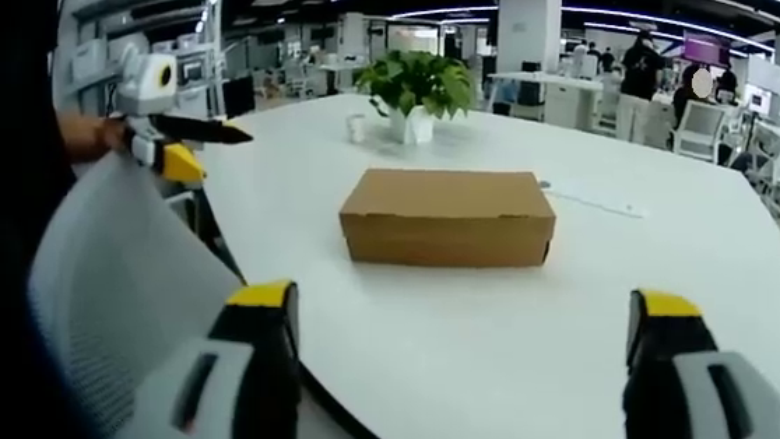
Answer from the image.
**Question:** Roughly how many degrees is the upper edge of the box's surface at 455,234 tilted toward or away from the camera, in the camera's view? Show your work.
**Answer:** Normal (right, down, forward): (-0.20, 0.57, -0.80)
Result: 37° toward

